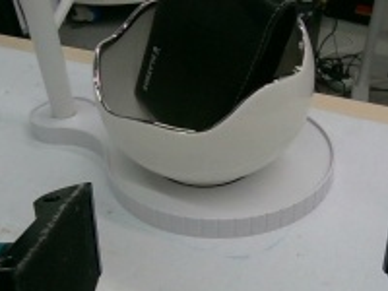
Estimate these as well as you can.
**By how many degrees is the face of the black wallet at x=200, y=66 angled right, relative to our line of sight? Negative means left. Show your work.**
Normal (right, down, forward): (-0.77, 0.00, -0.64)
Result: -50

